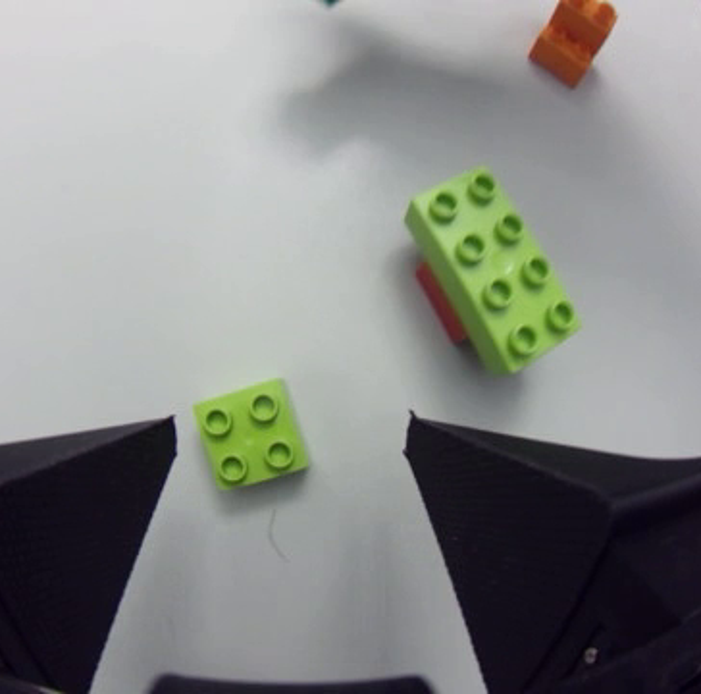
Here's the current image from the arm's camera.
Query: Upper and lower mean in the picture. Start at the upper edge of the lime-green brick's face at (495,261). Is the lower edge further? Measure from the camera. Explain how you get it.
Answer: Normal (right, down, forward): [0.05, -0.16, -0.99]
Result: no
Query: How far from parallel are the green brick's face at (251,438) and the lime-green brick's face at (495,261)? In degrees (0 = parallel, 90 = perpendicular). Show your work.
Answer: Normal (right, down, forward): [0.14, -0.13, -0.98]
Other normal: [0.05, -0.16, -0.99]
Result: 5 deg
